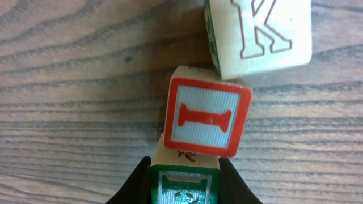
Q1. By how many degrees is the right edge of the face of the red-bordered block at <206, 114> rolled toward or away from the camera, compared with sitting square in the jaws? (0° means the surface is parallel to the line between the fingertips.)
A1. 4 degrees toward the camera

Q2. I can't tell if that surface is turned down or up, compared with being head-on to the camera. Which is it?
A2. Down

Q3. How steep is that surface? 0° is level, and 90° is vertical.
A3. 2 degrees

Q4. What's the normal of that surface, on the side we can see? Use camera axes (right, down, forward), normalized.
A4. x=-0.07, y=0.28, z=-0.96

